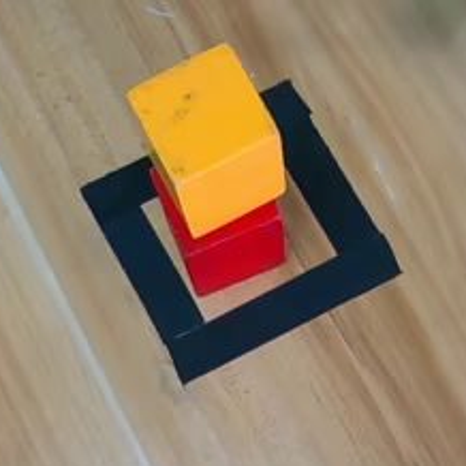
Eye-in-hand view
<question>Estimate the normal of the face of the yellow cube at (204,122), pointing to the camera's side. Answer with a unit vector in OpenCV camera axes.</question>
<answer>x=-0.11, y=-0.45, z=-0.89</answer>
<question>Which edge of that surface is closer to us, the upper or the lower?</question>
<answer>The lower edge.</answer>
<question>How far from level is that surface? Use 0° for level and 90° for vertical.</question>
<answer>1 deg.</answer>
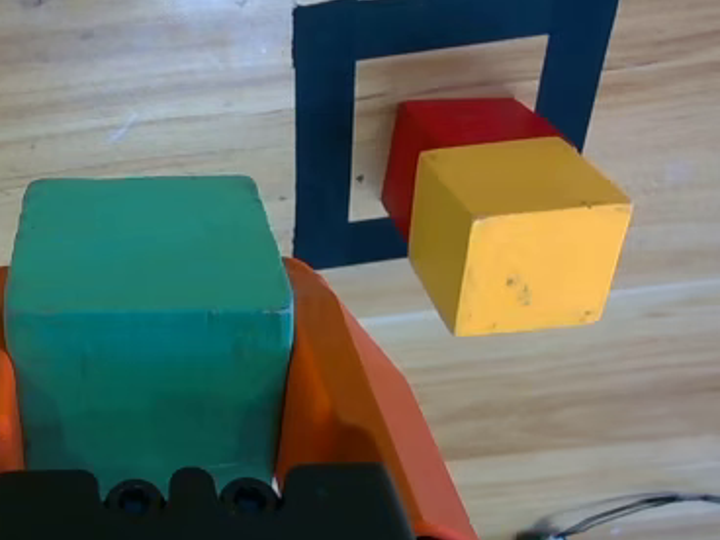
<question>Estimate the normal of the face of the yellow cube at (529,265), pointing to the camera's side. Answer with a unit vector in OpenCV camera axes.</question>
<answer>x=0.26, y=0.56, z=-0.79</answer>
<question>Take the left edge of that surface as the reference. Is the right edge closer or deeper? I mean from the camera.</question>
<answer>Deeper.</answer>
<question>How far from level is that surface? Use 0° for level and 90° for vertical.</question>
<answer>1 deg.</answer>
